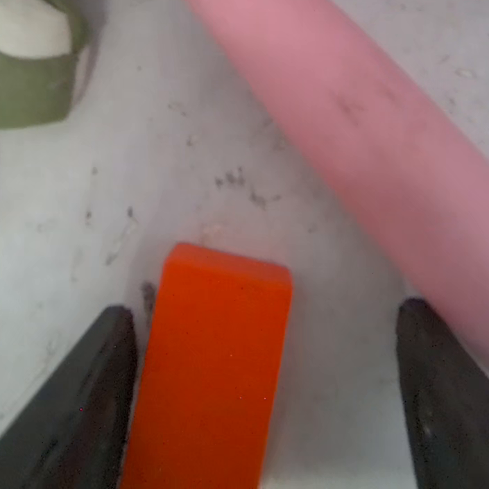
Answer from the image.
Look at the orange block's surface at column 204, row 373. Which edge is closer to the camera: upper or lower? upper
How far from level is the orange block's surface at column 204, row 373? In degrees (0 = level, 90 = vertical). 3°
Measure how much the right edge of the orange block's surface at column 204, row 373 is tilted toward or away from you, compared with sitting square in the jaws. 0°
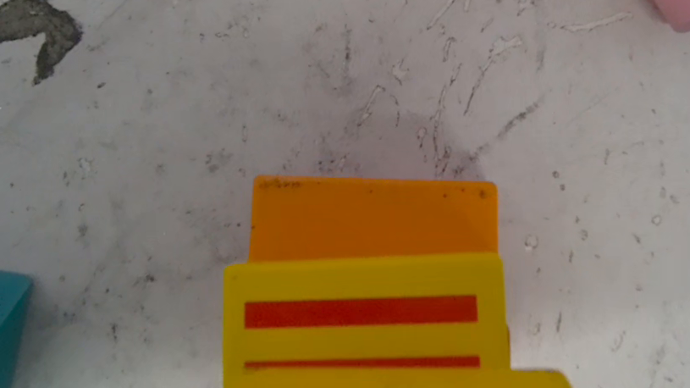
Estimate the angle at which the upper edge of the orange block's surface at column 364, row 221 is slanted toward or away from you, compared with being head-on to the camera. away by 2°
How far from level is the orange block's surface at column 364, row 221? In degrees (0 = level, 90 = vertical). 3°
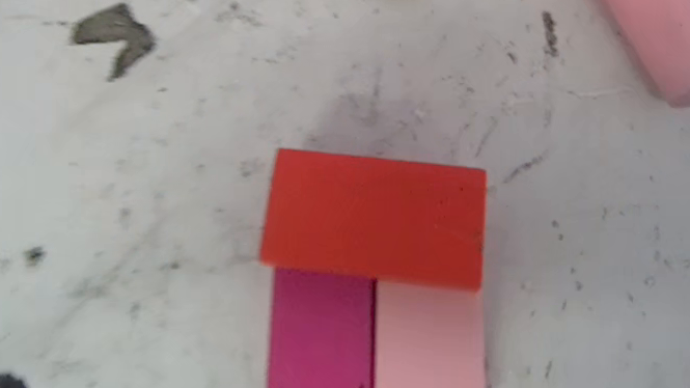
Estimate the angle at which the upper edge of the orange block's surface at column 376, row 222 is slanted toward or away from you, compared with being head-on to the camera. away by 9°
